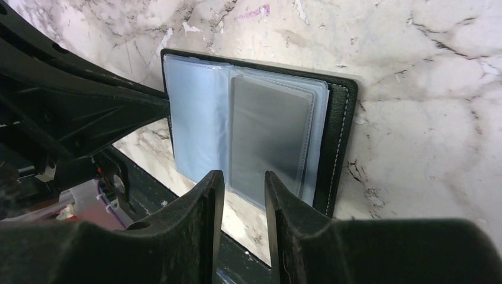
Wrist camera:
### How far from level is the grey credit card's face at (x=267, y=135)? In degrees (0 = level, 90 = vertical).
2°

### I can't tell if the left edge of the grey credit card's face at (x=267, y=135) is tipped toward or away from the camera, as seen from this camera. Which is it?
away from the camera

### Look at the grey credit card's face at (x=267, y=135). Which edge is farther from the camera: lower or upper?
the lower edge

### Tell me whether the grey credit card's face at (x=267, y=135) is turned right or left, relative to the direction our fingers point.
left

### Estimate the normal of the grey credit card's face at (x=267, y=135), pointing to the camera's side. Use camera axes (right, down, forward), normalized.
x=-0.62, y=0.32, z=-0.71

